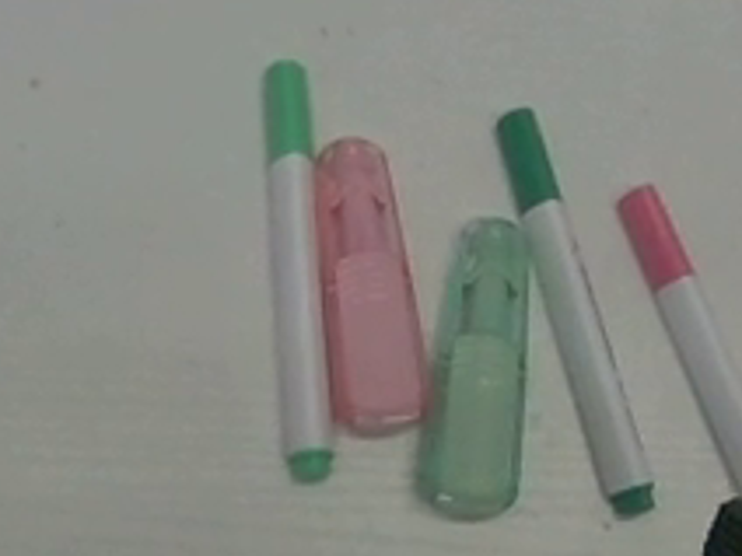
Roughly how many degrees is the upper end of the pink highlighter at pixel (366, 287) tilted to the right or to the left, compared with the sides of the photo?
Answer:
to the left by 7°
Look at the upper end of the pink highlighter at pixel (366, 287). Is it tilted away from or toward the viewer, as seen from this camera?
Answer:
away from the viewer
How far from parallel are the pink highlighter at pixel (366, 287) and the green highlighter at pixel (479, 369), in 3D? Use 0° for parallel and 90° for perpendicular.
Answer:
13°
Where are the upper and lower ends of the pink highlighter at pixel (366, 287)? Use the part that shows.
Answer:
(348, 137) and (384, 435)
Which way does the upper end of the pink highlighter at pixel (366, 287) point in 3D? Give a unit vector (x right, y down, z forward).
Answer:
(-0.11, -0.93, 0.36)
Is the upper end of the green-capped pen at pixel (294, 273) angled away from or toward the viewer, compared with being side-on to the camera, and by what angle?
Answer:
away from the viewer by 18°
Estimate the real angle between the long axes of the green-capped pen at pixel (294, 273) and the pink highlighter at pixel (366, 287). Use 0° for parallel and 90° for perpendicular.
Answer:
5°
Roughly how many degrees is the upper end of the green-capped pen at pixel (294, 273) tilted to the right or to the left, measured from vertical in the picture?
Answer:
to the left by 3°
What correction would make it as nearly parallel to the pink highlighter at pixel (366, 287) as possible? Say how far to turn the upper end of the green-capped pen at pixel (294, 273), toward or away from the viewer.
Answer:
turn it away from the viewer by 4°
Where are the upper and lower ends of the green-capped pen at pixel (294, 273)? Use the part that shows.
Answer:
(282, 61) and (305, 481)
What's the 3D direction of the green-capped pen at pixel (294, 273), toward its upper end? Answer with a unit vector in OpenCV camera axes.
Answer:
(-0.07, -0.95, 0.30)
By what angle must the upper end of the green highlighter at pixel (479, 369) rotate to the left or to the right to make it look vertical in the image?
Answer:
turn it to the left by 6°
